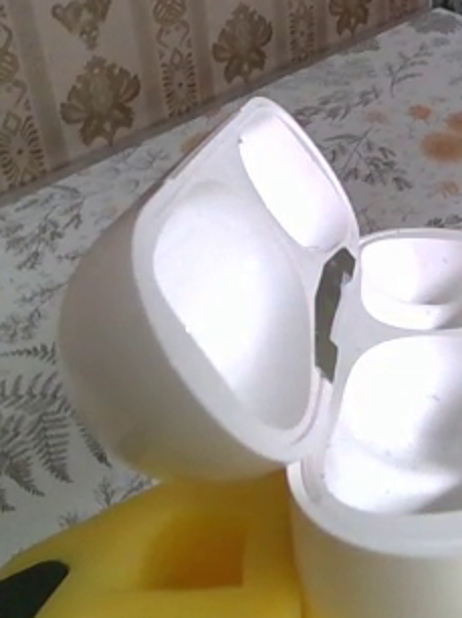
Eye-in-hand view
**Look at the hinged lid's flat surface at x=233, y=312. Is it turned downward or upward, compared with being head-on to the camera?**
Upward.

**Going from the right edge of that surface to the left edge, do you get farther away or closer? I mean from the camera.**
Closer.

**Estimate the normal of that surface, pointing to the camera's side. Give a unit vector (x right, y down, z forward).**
x=0.75, y=-0.49, z=-0.44

